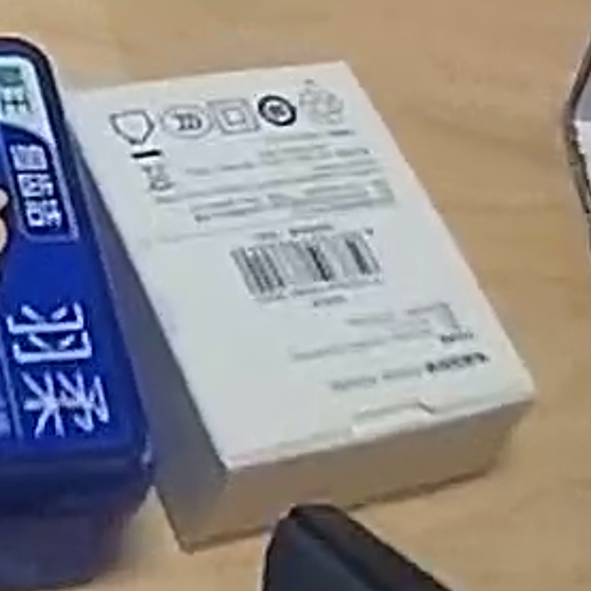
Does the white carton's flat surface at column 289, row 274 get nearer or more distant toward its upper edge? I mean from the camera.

more distant

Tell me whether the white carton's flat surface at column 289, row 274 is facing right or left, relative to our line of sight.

right

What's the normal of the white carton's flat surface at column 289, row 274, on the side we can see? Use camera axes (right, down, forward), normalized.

x=0.30, y=-0.60, z=-0.74

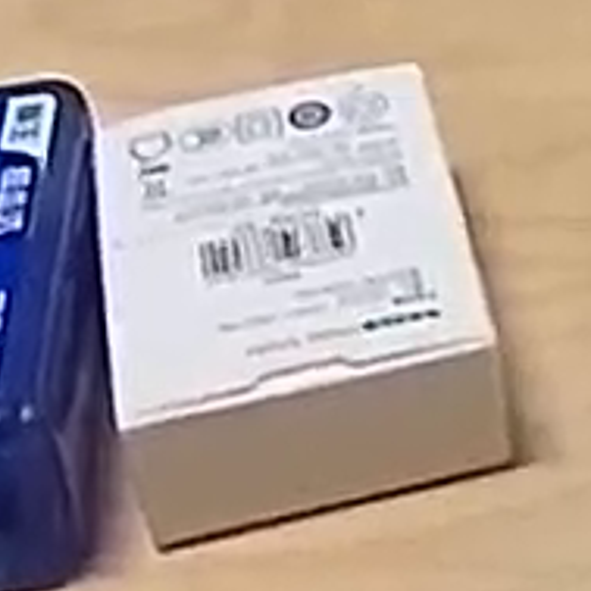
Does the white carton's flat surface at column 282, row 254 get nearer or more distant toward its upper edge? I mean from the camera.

more distant

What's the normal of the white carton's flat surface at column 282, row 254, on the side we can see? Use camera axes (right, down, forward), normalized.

x=-0.16, y=-0.76, z=-0.63

